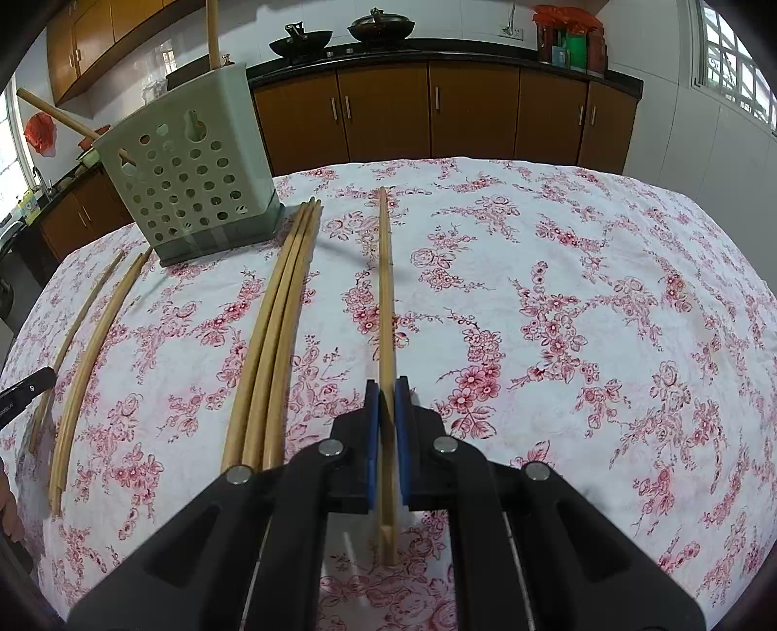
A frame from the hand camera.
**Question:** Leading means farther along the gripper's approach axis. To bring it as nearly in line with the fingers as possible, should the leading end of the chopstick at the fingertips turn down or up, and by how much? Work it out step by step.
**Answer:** Ends: upper (384, 187); lower (389, 565)
Axis, lower to upper (right, down, forward): [-0.01, -0.75, 0.66]
Fingers: [-0.01, -0.25, 0.97]
Result: Turn it 34 degrees down

